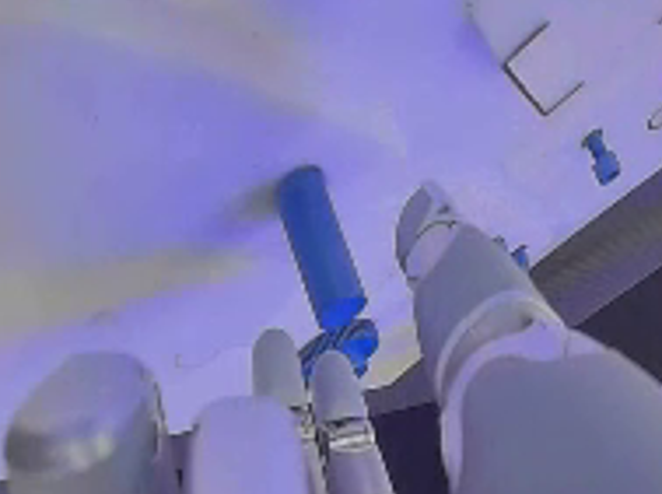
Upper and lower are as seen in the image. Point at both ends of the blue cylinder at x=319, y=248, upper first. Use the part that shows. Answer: x=293, y=171 and x=347, y=324
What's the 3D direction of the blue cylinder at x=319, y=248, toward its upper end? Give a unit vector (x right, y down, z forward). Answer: x=-0.36, y=-0.79, z=0.50
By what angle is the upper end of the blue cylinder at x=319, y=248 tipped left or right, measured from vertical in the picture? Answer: Left by 19 degrees.
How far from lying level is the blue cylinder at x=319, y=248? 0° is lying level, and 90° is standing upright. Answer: 88 degrees.
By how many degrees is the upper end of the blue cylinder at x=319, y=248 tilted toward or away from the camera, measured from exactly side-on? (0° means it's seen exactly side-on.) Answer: Away by 31 degrees.
